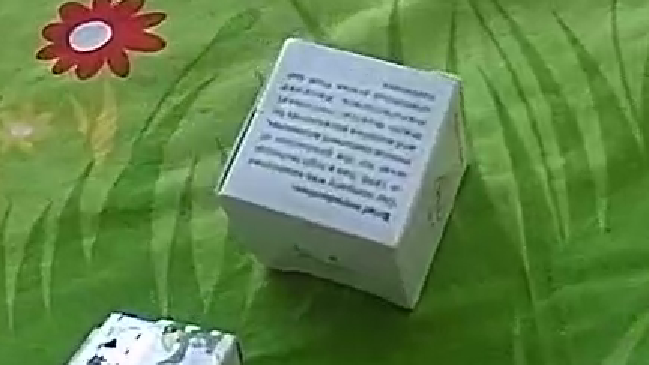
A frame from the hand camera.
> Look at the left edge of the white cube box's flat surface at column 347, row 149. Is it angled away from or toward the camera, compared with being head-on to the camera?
away from the camera
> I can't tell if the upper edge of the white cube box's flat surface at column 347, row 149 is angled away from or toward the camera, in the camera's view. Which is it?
away from the camera
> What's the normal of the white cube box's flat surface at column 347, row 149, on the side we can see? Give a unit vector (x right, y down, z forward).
(-0.19, -0.40, -0.90)
